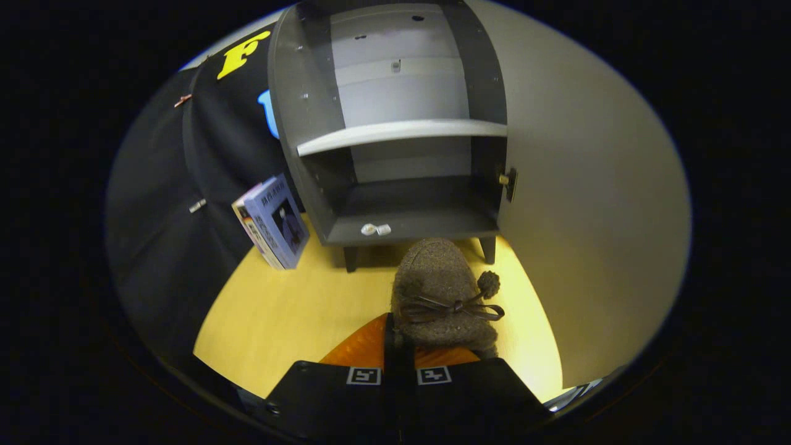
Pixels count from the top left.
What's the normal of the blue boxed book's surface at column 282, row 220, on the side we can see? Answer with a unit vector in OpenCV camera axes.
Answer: [0.99, -0.09, -0.09]
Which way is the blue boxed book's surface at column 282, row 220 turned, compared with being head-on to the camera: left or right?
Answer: Right
